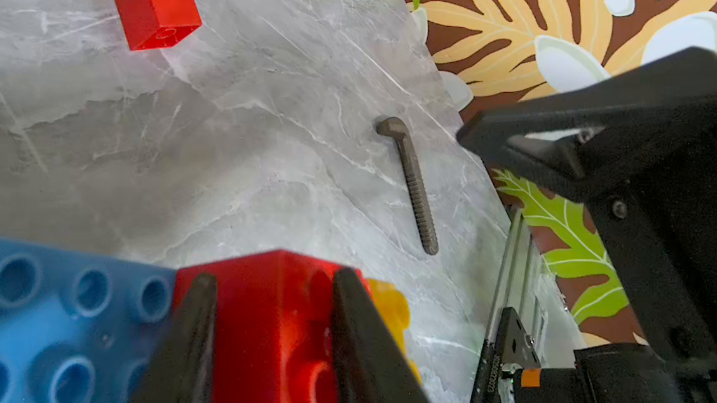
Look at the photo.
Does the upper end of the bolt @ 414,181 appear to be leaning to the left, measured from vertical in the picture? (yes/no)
Yes

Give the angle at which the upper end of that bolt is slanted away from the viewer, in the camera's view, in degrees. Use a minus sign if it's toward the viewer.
3

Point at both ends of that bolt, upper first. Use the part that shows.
397,114 and 433,255

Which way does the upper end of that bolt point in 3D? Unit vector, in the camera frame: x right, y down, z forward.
x=-0.19, y=-0.98, z=0.03

